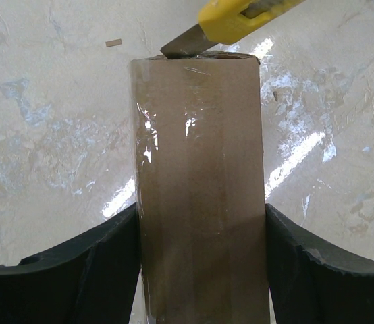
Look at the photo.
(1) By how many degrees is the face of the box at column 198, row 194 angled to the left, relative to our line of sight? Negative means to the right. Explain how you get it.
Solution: Normal (right, down, forward): (-0.01, 0.02, -1.00)
Result: -2
